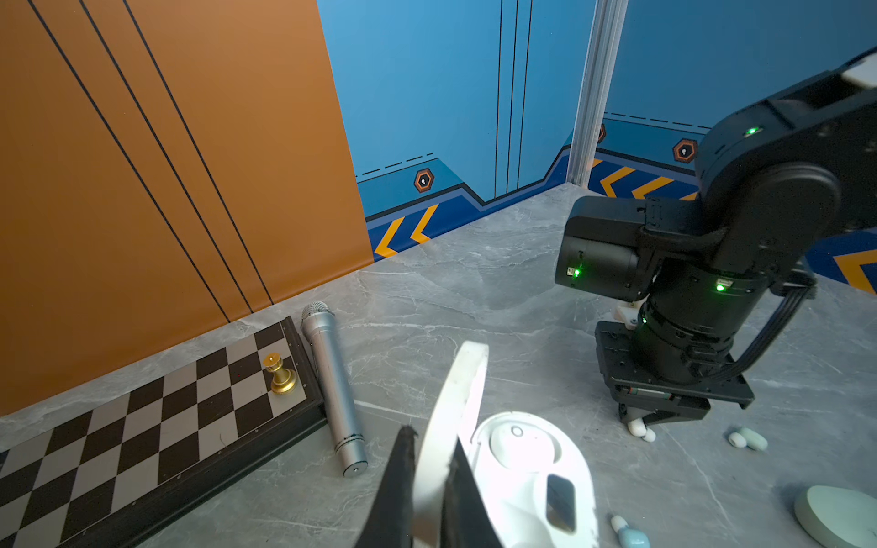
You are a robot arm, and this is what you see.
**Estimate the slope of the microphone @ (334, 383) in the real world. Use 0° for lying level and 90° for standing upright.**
4°

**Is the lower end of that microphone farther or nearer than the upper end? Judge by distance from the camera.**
nearer

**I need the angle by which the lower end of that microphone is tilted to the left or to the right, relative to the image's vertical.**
right by 14°

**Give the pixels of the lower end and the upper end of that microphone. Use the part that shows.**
(357, 475) and (314, 302)

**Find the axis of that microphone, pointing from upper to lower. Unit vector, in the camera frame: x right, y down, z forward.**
[0.46, 0.57, -0.68]

